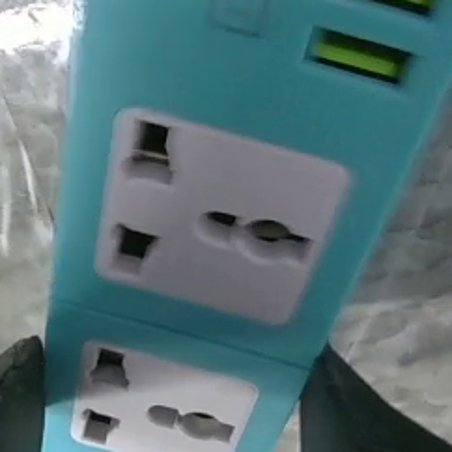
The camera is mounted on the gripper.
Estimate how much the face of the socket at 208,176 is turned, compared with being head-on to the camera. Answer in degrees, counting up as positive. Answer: -32
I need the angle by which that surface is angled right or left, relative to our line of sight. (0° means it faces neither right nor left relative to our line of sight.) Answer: 11° left
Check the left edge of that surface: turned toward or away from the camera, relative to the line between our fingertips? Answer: away
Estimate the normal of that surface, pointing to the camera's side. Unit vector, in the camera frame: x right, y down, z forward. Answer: x=-0.14, y=0.58, z=-0.80
